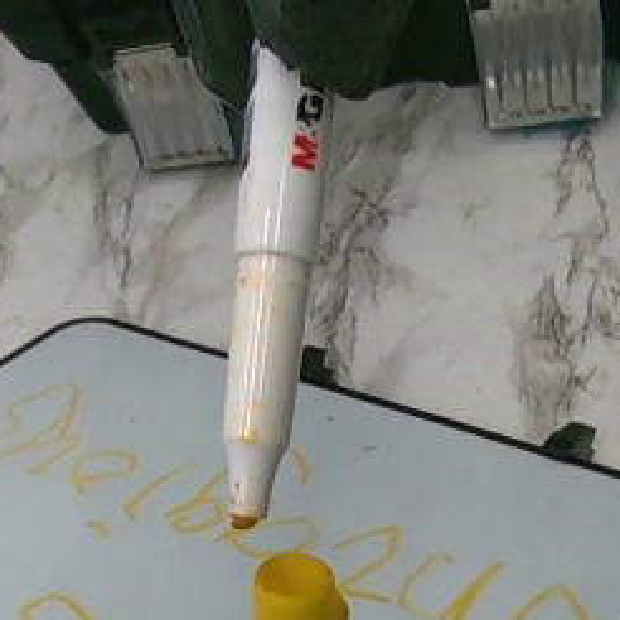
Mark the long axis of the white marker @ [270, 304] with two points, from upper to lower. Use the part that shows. [297, 51] and [246, 528]
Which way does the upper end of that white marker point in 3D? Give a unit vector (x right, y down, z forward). [0.12, -0.99, 0.12]
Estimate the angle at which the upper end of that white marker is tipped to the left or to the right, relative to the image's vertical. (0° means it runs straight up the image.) To the right by 6°
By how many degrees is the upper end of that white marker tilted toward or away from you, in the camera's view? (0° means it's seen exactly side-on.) Away from me by 7°
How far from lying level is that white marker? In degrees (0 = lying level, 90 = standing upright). 27°
